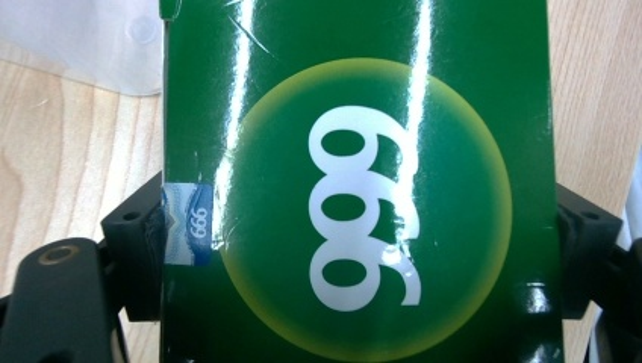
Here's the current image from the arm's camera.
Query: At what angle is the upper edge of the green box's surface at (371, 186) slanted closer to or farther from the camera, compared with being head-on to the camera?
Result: 0 degrees
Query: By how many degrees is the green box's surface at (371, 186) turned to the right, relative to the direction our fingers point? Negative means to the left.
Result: 0
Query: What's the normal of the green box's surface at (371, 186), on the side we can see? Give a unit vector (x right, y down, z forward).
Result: (0.00, -0.01, -1.00)
